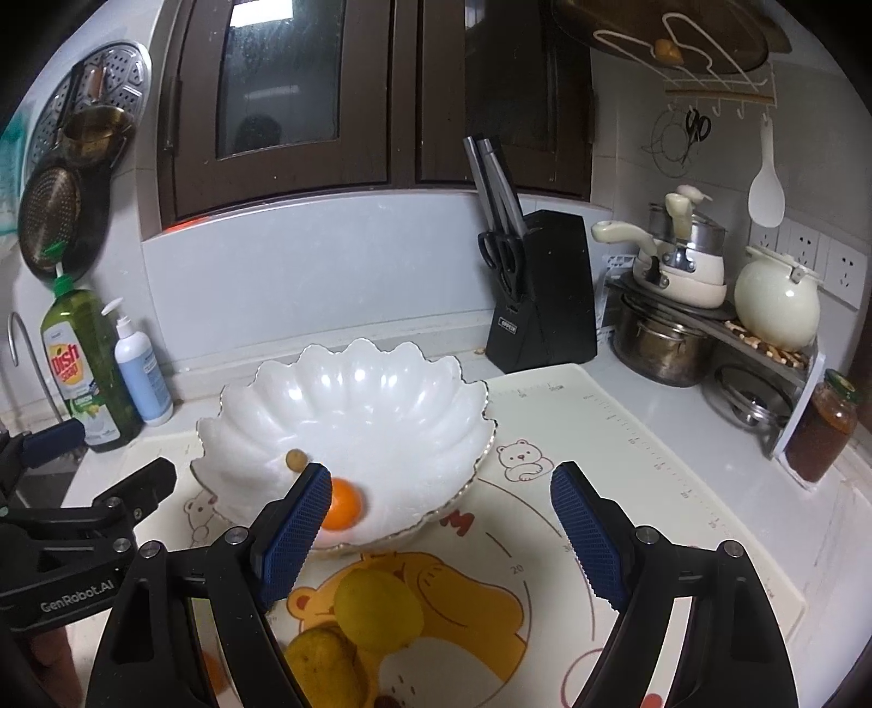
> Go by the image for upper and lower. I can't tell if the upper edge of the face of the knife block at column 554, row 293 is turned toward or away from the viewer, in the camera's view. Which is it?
Toward
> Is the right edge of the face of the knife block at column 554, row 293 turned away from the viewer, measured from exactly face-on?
Yes
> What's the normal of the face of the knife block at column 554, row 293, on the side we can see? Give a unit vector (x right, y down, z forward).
x=0.34, y=0.43, z=-0.84
